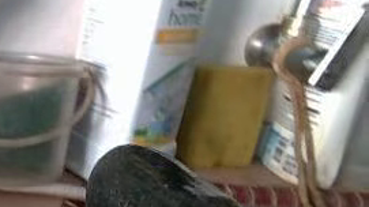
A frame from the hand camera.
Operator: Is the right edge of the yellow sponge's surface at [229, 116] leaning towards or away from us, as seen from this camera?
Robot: Away.
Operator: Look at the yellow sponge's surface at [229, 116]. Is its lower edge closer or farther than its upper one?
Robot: Farther.
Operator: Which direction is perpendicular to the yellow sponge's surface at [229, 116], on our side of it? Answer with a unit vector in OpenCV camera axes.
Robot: [0.43, 0.28, -0.86]
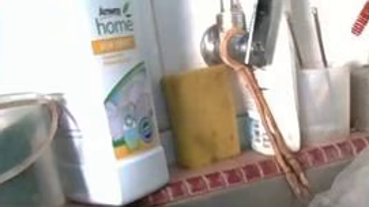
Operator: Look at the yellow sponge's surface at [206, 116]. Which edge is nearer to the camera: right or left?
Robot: Left.
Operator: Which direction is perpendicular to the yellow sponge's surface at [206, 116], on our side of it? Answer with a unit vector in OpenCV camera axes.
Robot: [0.38, 0.01, -0.93]
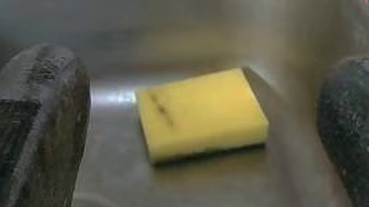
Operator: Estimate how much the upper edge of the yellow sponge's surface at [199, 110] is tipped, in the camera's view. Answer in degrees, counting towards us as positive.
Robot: -36
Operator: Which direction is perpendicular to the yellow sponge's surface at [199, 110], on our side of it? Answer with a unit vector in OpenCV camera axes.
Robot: [-0.03, -0.59, -0.80]
